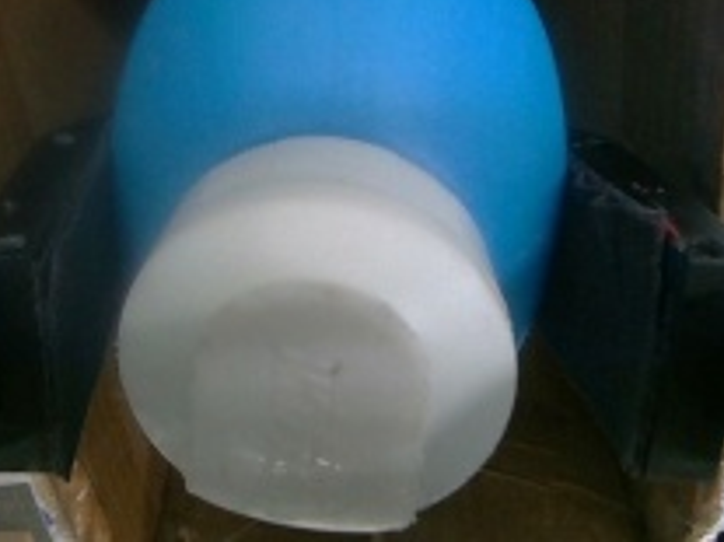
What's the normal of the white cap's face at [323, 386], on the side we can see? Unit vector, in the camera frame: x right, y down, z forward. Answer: x=0.01, y=0.49, z=-0.87
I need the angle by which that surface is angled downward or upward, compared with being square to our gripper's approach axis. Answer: downward by 1°
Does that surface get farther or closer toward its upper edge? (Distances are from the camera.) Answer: closer
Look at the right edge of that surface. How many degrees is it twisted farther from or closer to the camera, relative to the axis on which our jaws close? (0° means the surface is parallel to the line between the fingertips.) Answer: closer to the camera by 7°
